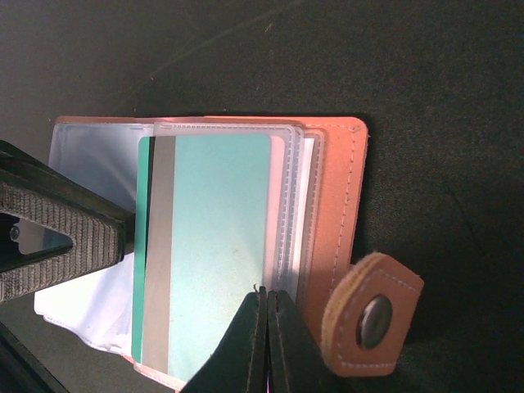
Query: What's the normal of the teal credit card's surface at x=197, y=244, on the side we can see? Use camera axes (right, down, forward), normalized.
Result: [-0.43, 0.02, -0.90]
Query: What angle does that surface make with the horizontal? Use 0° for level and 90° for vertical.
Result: 6 deg
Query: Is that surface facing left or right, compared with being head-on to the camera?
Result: left
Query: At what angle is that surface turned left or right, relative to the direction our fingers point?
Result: 27 deg left
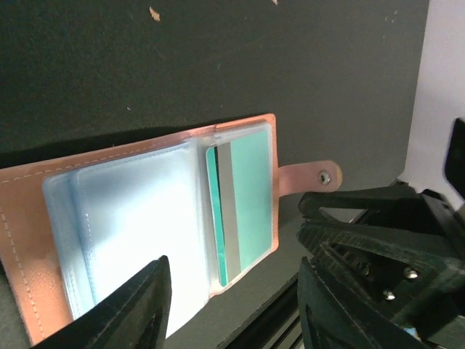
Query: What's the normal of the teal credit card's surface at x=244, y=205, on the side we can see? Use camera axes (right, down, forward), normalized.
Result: [0.75, 0.16, -0.65]
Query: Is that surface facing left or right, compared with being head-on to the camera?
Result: right
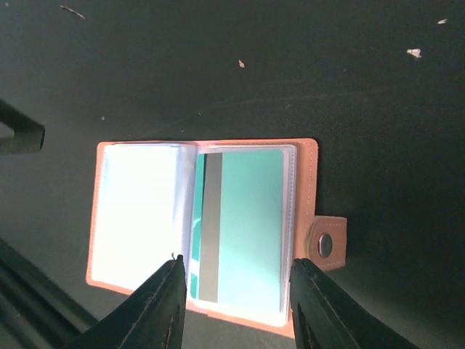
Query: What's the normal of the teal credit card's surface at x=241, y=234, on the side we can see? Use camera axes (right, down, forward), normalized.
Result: [-0.40, -0.13, -0.91]
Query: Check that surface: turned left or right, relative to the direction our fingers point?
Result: left
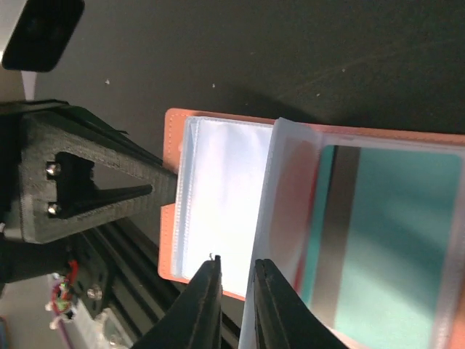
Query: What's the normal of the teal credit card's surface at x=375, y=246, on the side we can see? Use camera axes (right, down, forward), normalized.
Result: [-0.64, -0.01, -0.77]
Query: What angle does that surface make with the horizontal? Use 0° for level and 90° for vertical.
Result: 0 deg
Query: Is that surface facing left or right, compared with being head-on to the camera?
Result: left
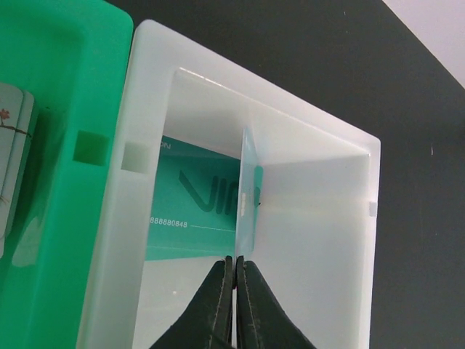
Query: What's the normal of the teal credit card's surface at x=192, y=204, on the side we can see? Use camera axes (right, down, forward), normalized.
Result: [0.61, 0.00, -0.79]
